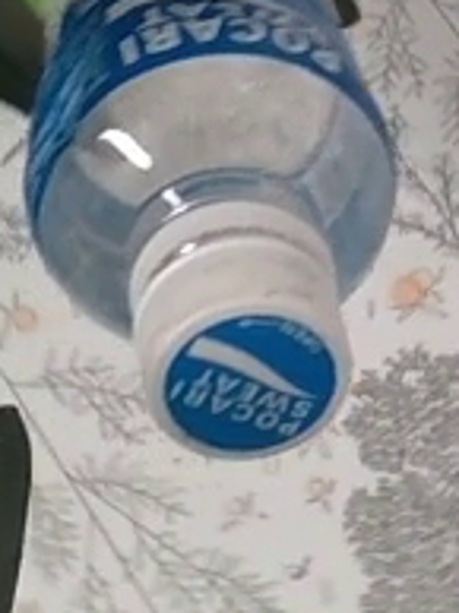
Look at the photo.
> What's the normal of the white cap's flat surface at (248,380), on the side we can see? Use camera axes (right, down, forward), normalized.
x=0.11, y=0.53, z=-0.84
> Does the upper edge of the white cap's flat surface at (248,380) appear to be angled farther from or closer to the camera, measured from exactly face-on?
closer
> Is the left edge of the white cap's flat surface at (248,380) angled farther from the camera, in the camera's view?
no
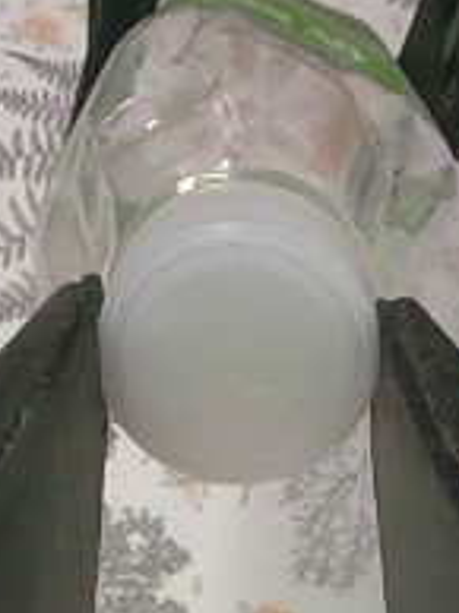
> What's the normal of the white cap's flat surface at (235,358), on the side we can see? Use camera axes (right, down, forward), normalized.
x=0.00, y=0.33, z=-0.94
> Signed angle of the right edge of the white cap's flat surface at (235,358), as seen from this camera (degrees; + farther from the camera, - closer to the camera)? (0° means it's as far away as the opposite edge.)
1
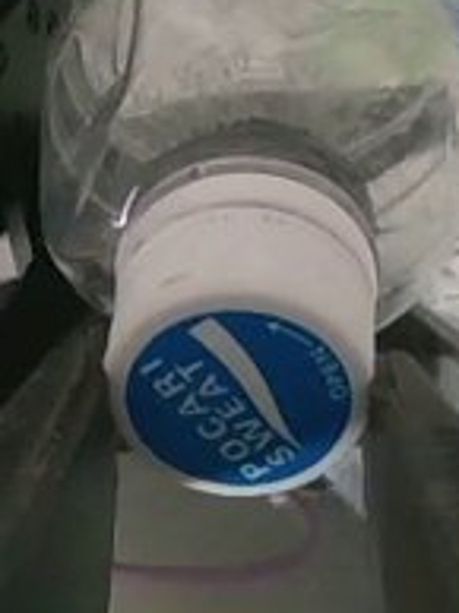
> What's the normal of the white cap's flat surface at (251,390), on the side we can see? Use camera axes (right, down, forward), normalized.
x=-0.07, y=0.54, z=-0.84
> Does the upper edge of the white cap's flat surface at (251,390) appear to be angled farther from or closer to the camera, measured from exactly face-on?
closer
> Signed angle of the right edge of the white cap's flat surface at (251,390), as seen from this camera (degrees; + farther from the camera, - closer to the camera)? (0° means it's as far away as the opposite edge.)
-4
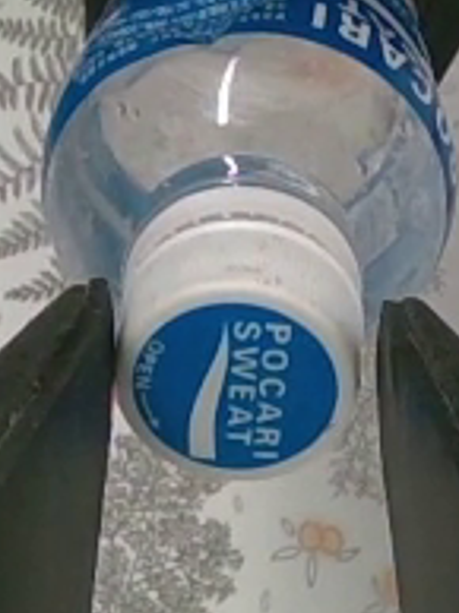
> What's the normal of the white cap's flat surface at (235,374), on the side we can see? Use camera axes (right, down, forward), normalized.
x=-0.04, y=0.47, z=-0.88
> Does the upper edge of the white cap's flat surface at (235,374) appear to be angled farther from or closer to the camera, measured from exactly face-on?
closer
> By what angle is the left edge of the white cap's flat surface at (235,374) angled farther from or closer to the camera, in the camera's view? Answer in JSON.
{"direction": "farther", "degrees": 2}
